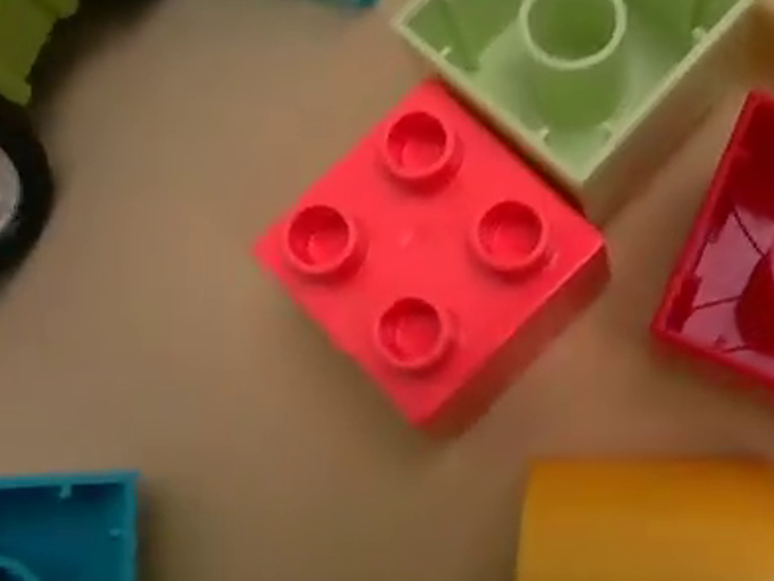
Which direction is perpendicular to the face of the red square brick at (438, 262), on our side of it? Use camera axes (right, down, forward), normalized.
(-0.30, -0.12, -0.95)
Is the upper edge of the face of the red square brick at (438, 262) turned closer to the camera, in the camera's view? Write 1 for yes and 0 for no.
0
